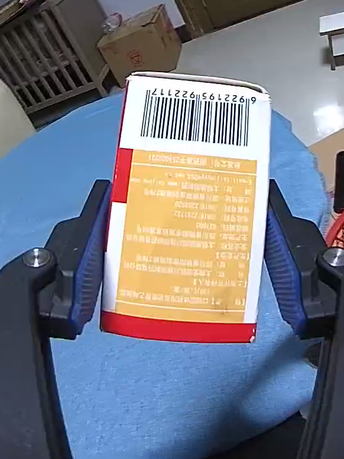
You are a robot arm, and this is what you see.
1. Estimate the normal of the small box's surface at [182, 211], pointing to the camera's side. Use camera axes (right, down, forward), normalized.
(0.02, 0.02, -1.00)
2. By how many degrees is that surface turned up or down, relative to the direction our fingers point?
35° up
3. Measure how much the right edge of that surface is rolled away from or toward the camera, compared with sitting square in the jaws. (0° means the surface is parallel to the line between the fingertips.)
2° away
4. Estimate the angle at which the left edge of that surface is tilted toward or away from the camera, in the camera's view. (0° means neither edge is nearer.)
3° toward
